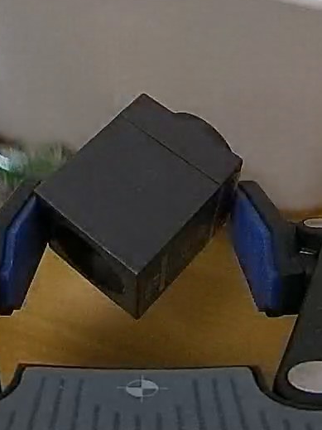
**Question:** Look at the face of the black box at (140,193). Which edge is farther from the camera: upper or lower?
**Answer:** upper

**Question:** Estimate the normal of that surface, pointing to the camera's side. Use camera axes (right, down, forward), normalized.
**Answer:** (0.08, -0.43, -0.90)

